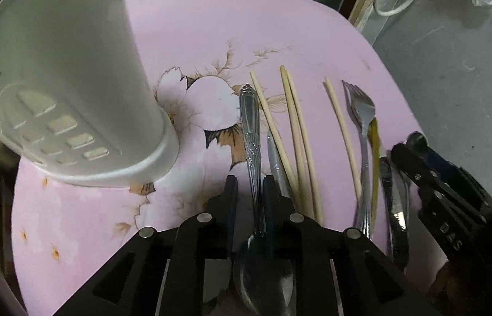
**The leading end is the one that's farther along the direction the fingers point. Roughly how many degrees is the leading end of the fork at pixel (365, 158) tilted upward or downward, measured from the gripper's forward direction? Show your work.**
Ends: upper (356, 78); lower (360, 239)
Axis, lower to upper (right, down, forward): (0.20, -0.94, 0.29)
Fingers: (-0.01, -0.38, 0.92)
Result: 51 degrees upward.

